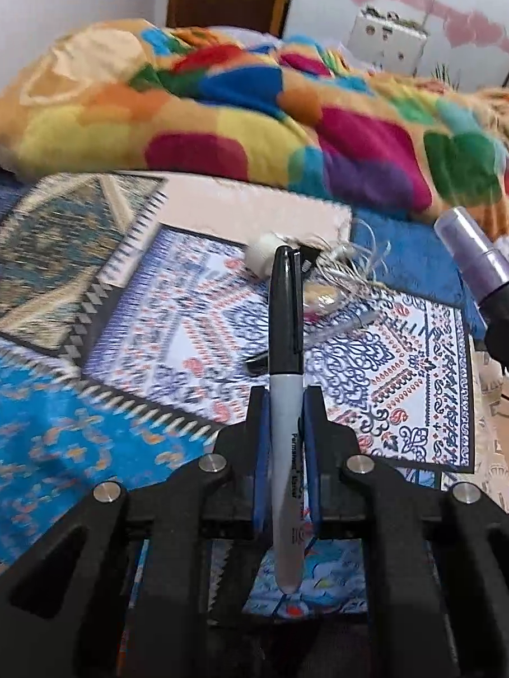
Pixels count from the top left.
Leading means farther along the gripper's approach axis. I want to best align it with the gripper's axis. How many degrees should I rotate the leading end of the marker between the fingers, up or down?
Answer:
Turn it down by 59 degrees
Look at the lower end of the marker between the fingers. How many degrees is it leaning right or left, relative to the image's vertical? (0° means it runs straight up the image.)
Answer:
0 degrees
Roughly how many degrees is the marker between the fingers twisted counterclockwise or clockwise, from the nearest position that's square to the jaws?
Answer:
Counterclockwise by 1 degree
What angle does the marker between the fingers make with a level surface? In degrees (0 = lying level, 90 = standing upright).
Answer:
18 degrees
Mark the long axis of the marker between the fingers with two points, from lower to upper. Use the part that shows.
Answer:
(287, 593) and (285, 246)
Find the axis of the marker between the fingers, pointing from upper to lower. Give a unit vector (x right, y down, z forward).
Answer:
x=-0.02, y=0.98, z=-0.20
